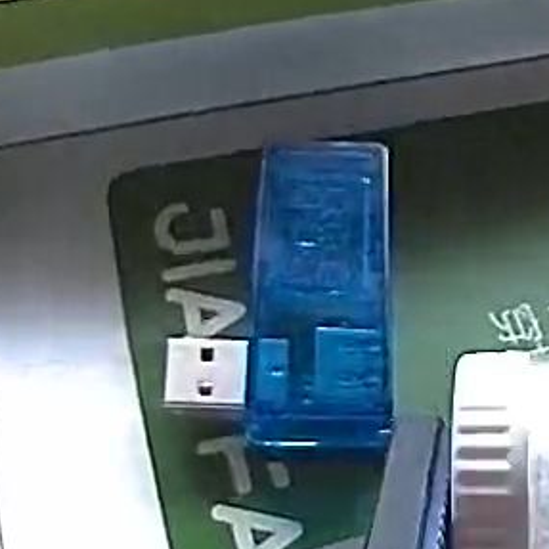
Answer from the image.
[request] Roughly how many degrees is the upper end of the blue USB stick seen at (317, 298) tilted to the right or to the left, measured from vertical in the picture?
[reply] 0°
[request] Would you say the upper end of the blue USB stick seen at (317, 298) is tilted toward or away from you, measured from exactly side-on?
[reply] Away
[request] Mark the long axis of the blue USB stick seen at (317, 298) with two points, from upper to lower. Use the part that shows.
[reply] (317, 140) and (319, 455)
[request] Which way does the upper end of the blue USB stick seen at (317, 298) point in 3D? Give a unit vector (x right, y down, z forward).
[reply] [0.02, -0.85, 0.53]
